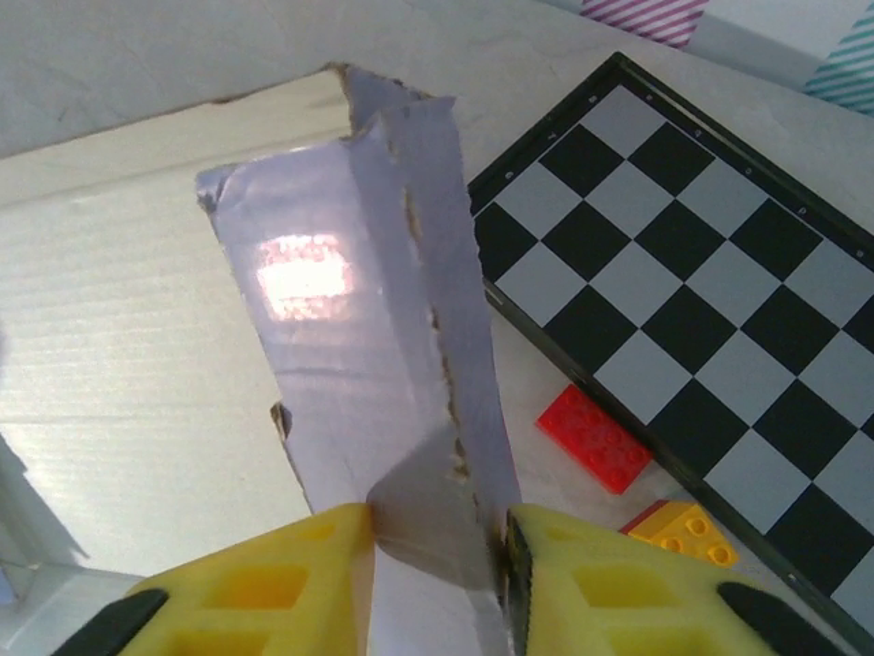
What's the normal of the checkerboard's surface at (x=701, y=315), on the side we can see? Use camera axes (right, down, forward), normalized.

[-0.07, -0.26, -0.96]

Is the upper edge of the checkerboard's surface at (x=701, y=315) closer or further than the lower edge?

further

